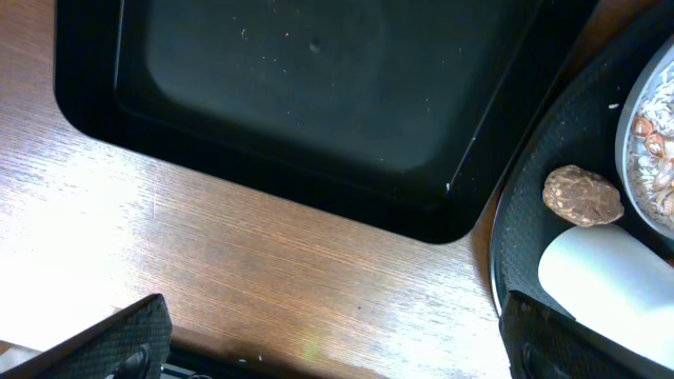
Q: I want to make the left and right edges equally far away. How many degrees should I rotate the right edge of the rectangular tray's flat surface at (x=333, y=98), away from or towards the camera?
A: Turn it away from the camera by 2 deg
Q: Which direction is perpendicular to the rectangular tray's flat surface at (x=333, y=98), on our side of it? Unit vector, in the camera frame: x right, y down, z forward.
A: [-0.03, 0.36, -0.93]
